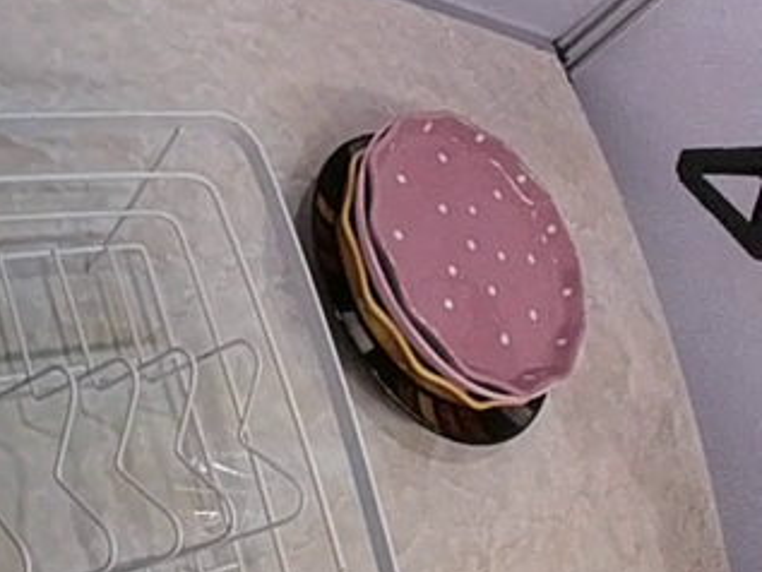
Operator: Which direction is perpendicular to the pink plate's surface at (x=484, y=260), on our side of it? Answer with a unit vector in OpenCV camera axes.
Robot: x=0.61, y=-0.39, z=-0.69
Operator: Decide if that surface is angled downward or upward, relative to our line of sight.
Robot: up
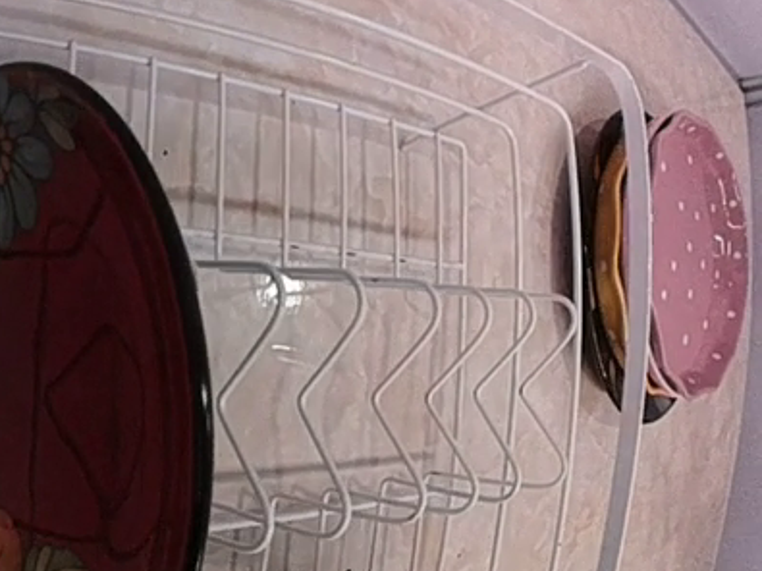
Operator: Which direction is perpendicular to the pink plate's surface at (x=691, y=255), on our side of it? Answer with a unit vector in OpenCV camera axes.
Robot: x=0.64, y=-0.01, z=-0.77
